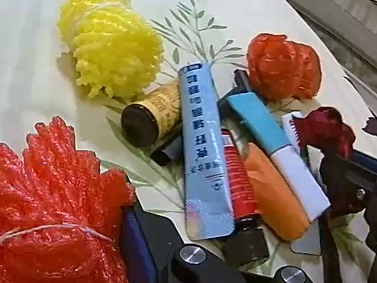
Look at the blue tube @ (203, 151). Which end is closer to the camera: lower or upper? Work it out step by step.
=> Ends: upper (193, 63); lower (207, 238)
Axis, lower to upper (right, down, forward): x=-0.09, y=-0.95, z=0.31
Result: the lower end
